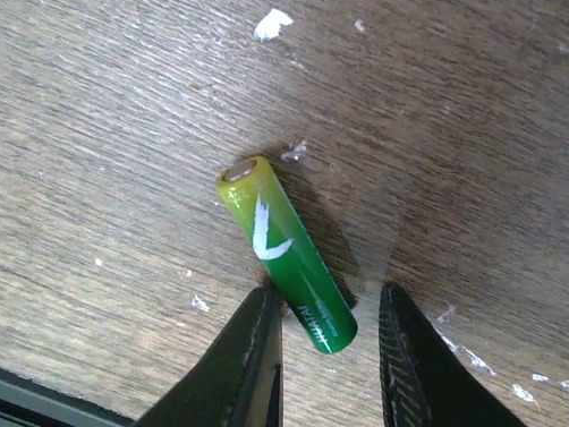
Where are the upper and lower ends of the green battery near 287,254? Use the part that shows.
234,165 and 344,347
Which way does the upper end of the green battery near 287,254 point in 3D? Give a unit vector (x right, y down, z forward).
(-0.46, -0.79, -0.41)
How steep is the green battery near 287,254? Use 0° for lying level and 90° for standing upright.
1°
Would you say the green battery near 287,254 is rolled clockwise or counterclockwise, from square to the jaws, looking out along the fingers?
Counterclockwise
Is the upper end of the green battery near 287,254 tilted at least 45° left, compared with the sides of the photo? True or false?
False
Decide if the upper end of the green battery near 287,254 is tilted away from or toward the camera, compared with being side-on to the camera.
Toward
